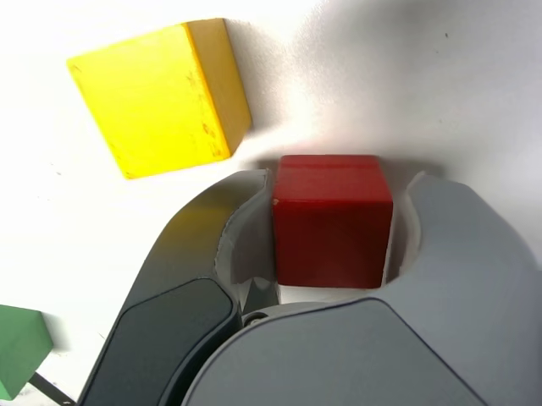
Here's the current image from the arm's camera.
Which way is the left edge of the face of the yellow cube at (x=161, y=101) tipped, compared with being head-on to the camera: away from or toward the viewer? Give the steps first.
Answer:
Normal (right, down, forward): (-0.11, 0.49, -0.87)
Result: away from the viewer
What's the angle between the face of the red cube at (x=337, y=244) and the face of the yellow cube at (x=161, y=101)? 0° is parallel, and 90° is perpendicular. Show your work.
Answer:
Normal (right, down, forward): (-0.08, 0.48, -0.87)
Other normal: (-0.11, 0.49, -0.87)
Result: 2 degrees
